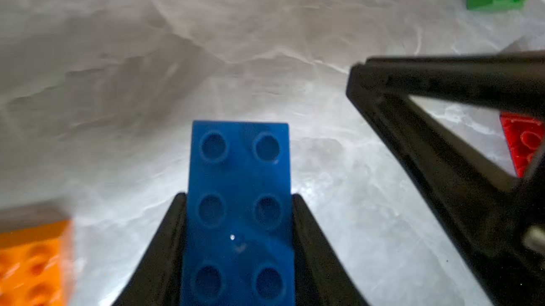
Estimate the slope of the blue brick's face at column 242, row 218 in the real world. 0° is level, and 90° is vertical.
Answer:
16 deg.
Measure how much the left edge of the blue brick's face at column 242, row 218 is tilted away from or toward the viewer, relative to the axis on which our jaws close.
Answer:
4 deg toward.
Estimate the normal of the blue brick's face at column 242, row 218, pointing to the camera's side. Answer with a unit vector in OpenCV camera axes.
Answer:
[0.18, 0.00, -0.98]
